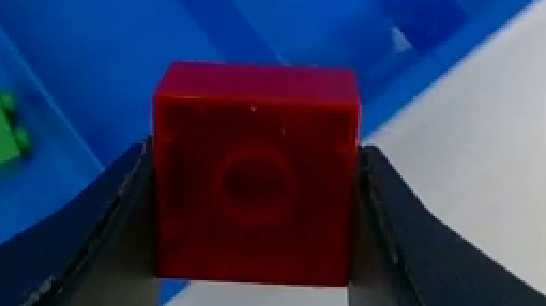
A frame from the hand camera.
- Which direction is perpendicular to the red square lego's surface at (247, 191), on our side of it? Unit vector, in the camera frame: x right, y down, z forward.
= x=-0.04, y=0.37, z=-0.93
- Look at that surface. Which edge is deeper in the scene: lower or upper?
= lower
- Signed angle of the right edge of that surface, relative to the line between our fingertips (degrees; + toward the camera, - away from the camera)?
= 0
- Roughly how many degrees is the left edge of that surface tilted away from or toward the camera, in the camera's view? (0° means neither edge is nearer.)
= 4 degrees away
